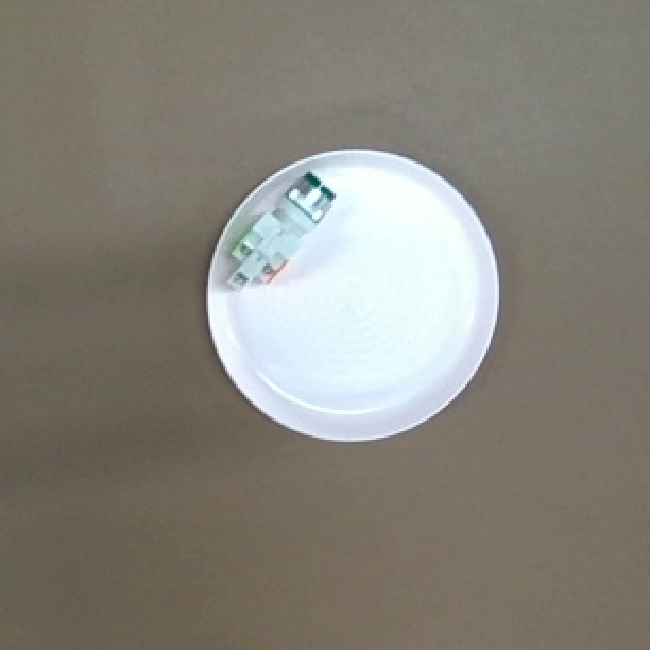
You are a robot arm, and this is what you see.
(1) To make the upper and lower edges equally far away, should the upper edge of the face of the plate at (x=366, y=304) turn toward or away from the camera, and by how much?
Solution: turn it away from the camera by 9°
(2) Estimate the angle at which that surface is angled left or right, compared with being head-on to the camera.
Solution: right by 5°
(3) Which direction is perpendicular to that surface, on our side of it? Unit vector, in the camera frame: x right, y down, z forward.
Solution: (0.04, 0.18, -0.98)
